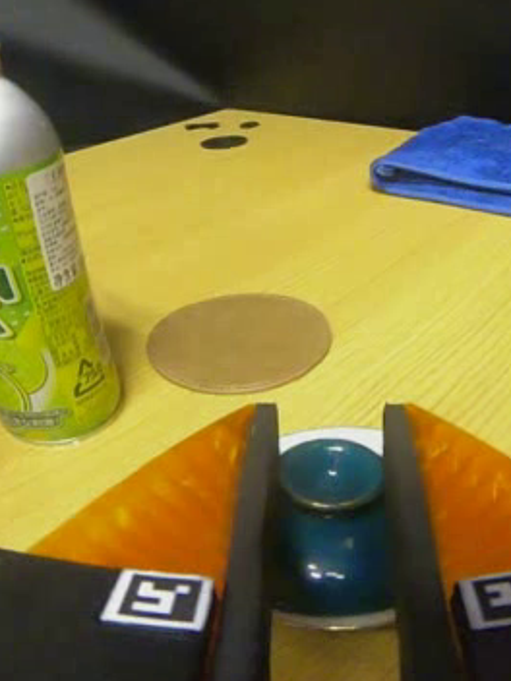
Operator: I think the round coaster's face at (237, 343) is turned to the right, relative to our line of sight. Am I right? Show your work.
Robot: Normal (right, down, forward): [-0.13, -0.80, -0.59]
Result: No.
